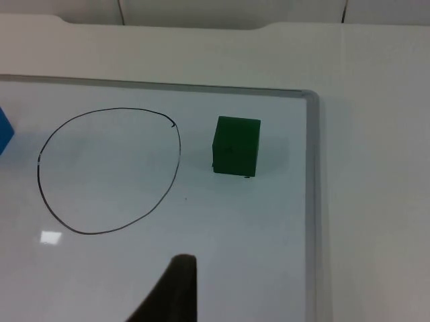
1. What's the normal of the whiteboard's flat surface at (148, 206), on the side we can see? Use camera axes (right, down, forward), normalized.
x=-0.05, y=-0.68, z=-0.74
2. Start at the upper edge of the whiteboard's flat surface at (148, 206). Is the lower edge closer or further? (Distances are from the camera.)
closer
